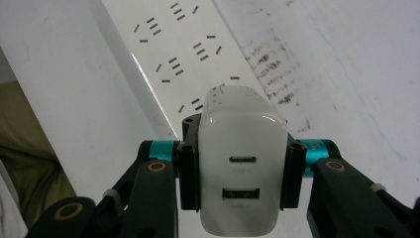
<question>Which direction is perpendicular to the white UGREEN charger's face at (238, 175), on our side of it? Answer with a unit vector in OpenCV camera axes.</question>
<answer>(-0.02, 0.27, -0.96)</answer>
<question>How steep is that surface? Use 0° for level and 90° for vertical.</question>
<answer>16 degrees</answer>
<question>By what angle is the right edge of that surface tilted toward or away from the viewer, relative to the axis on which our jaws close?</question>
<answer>Toward the viewer by 1 degree</answer>
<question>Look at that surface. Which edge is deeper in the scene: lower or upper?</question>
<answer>The lower edge</answer>
